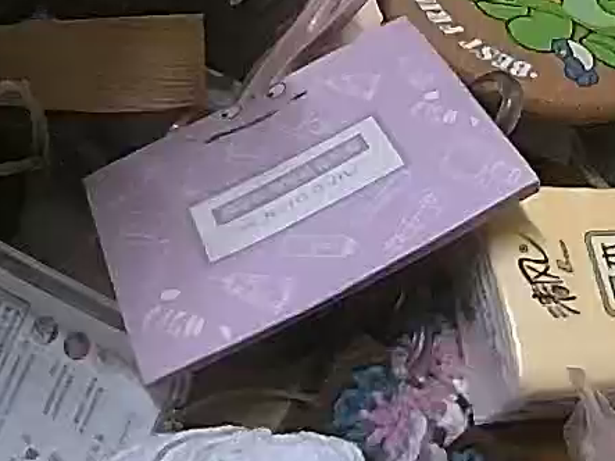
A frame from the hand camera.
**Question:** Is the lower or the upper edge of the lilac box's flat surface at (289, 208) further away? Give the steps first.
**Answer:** Normal (right, down, forward): (-0.27, -0.53, -0.81)
Result: upper

